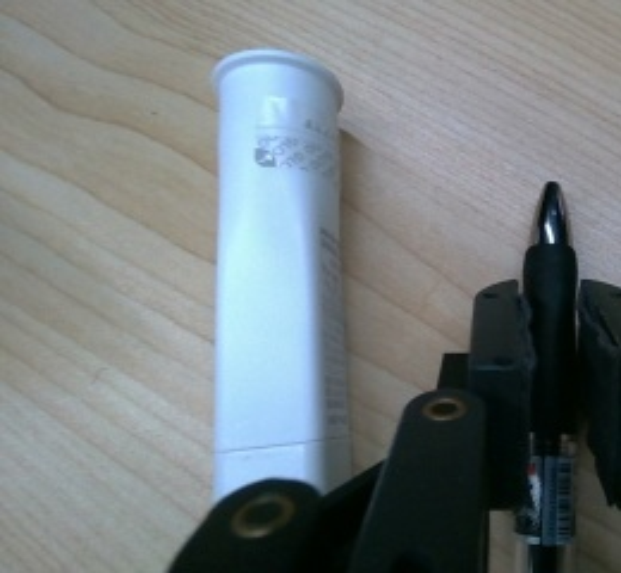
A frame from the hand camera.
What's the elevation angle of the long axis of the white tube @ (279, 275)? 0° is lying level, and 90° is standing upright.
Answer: 4°.
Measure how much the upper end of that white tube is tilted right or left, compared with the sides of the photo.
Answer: 1° right.
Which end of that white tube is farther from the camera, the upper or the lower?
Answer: Upper.
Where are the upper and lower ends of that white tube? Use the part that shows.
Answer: (284, 51) and (277, 498)
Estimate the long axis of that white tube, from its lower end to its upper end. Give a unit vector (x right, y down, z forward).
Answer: [0.00, -0.98, 0.22]
